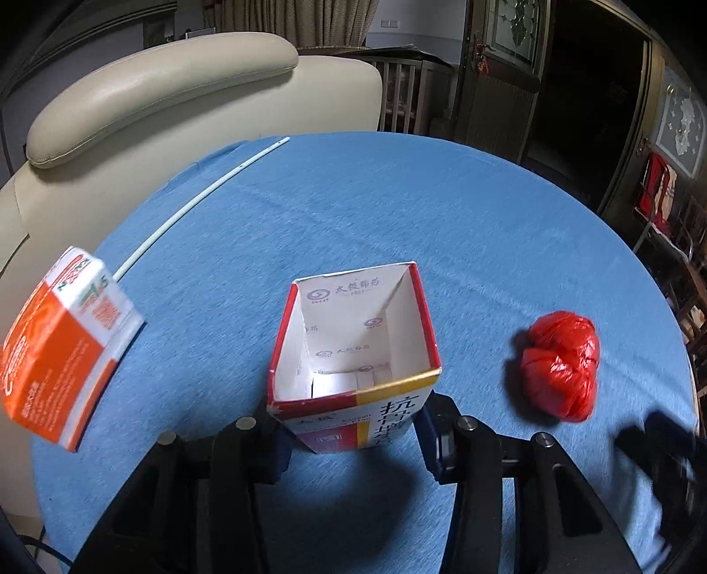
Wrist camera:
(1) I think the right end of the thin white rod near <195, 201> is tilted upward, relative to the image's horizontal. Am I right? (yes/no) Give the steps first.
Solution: Ends: right <289, 138>; left <114, 280>
Result: Yes
